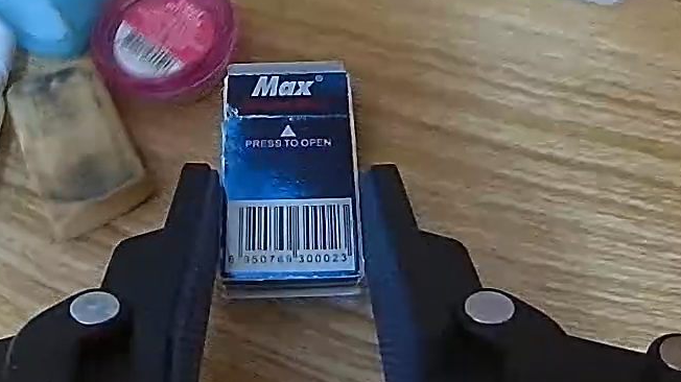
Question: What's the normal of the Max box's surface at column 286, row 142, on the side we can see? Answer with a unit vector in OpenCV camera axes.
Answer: [0.01, -0.49, -0.87]

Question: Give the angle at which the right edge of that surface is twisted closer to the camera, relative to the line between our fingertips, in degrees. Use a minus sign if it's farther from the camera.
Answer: 4

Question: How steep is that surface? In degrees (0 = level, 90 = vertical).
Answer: 6°

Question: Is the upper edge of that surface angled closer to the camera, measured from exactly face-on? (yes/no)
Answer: No

